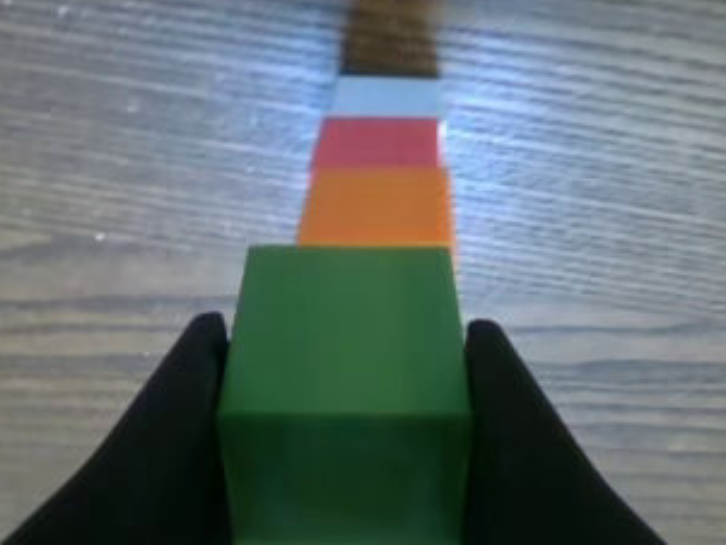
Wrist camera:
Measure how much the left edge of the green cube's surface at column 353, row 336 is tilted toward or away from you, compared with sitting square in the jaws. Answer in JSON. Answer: {"direction": "away", "degrees": 2}
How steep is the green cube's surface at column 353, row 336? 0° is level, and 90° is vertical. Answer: 77 degrees
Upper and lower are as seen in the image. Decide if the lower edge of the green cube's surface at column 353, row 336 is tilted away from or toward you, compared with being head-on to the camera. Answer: toward
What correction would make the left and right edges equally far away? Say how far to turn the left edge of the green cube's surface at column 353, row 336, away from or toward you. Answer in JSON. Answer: {"turn": "toward", "degrees": 1}
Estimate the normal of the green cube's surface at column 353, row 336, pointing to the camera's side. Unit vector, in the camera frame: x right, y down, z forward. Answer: (-0.01, -0.68, -0.74)
